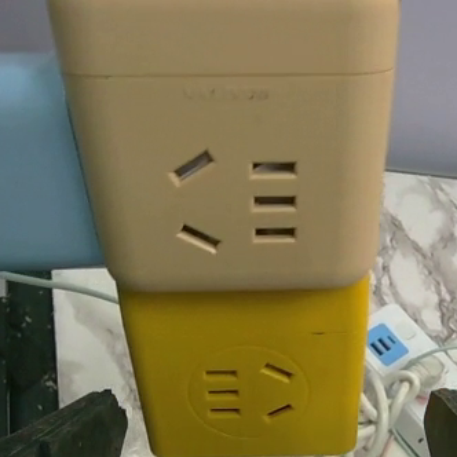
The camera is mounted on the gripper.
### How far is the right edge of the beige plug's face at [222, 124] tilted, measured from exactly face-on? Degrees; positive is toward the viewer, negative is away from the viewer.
5

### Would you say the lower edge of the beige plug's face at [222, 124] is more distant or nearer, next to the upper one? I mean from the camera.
more distant

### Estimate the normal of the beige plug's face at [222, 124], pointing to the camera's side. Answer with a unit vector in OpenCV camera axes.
[-0.07, 0.41, -0.91]

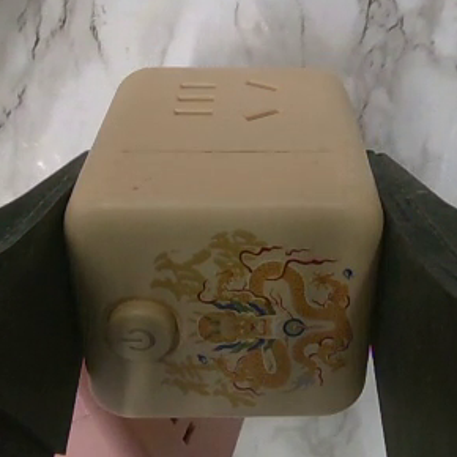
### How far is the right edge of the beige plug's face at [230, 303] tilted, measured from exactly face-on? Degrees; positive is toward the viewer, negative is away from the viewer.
2

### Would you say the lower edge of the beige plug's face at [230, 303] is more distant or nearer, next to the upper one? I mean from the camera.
more distant

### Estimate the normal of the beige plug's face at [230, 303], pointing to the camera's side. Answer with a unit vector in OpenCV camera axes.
[-0.03, 0.62, -0.79]

